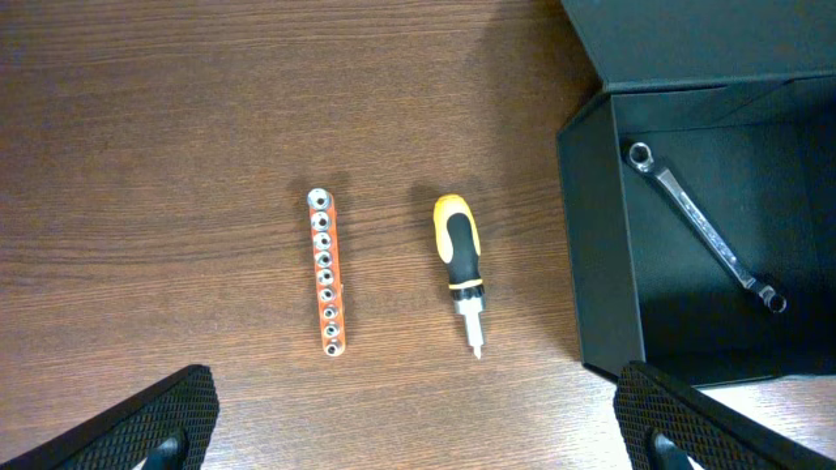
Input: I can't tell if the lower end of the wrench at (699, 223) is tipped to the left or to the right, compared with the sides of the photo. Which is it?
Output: right
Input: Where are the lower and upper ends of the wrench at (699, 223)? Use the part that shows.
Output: (775, 314) and (634, 143)
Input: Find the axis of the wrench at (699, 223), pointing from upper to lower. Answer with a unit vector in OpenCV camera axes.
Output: x=0.63, y=0.78, z=-0.03
